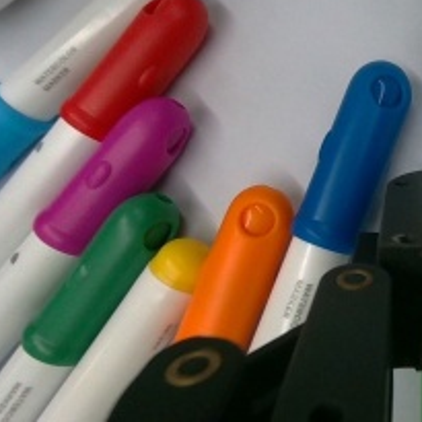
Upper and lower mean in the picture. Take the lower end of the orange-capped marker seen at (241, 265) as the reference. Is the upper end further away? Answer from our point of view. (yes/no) No.
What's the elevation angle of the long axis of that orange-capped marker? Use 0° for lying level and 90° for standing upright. 2 deg.
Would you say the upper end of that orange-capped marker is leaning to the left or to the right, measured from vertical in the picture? To the right.
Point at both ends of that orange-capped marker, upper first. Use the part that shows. (270, 187) and (208, 351)
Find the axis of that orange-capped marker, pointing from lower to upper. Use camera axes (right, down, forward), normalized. x=0.33, y=-0.94, z=-0.11
